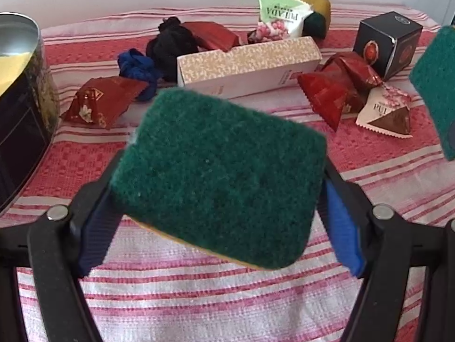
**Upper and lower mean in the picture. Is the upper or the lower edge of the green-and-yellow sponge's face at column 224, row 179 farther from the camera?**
upper

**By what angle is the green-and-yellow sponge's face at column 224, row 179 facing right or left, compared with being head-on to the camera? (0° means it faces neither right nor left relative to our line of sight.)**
4 deg right

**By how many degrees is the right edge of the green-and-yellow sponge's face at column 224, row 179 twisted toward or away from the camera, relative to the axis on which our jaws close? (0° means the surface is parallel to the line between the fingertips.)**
3 deg away

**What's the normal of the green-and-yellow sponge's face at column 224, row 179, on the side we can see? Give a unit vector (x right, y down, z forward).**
(0.08, -0.31, -0.95)

